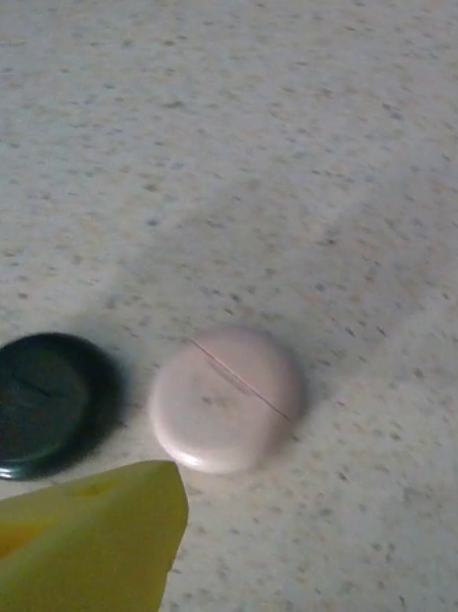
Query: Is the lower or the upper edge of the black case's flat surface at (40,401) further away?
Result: The upper edge
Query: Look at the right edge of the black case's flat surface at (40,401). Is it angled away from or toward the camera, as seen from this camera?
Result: Toward
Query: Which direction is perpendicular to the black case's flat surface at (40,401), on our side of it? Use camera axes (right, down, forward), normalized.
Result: x=-0.21, y=-0.33, z=-0.92
